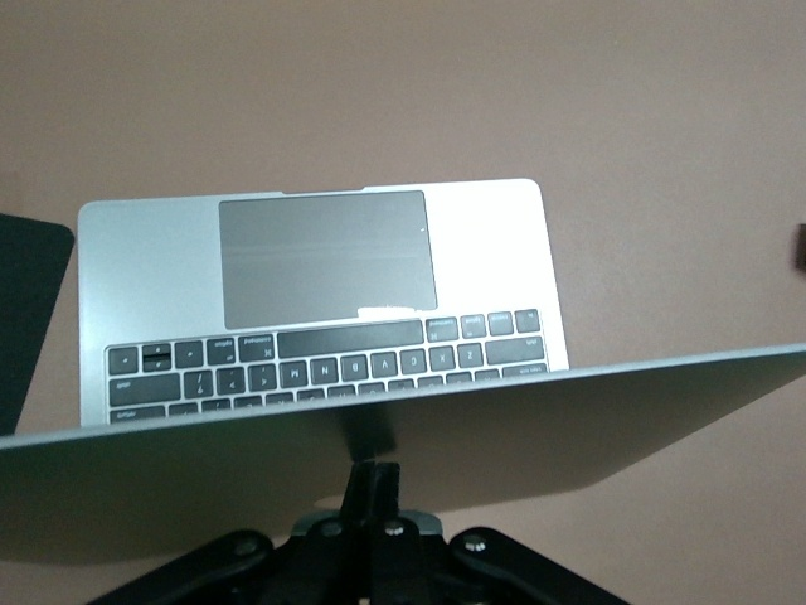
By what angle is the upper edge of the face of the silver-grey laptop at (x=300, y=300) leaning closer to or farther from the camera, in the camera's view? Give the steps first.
Normal (right, down, forward): [0.13, -0.19, -0.97]
Result: farther by 11 deg
